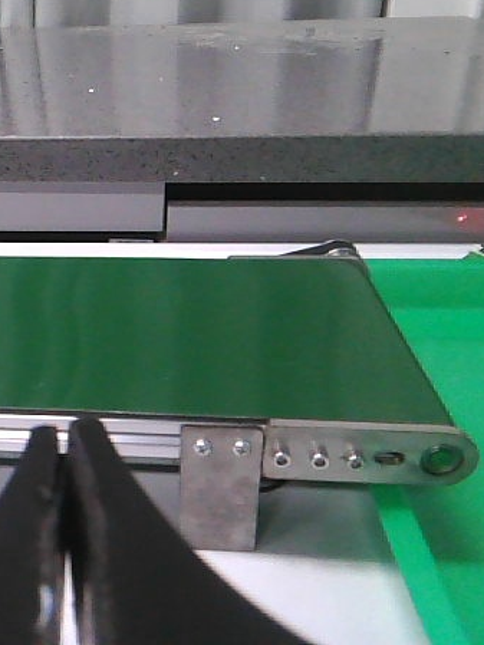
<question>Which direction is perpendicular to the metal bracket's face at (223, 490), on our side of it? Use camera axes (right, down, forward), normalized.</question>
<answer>(0.11, 0.50, -0.86)</answer>
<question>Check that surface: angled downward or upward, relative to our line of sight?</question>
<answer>Downward.</answer>
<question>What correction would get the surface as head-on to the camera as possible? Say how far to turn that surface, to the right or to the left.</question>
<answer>Turn it to the left by 5°.</answer>
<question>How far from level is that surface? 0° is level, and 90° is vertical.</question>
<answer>87°.</answer>
